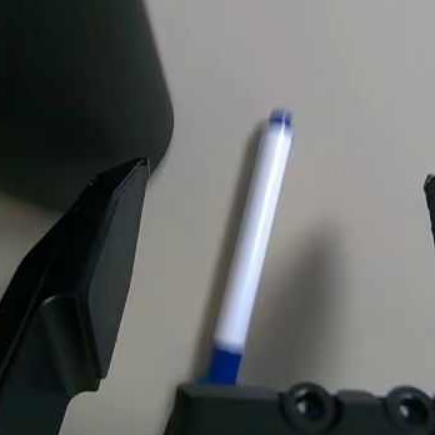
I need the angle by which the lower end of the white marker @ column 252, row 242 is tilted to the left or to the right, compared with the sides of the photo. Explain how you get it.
Ends: lower column 219, row 385; upper column 283, row 110
Result: left by 13°

